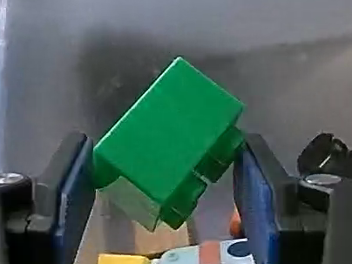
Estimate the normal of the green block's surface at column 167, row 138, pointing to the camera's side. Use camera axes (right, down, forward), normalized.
(0.08, -0.32, -0.94)
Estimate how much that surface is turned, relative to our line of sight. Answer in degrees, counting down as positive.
-18
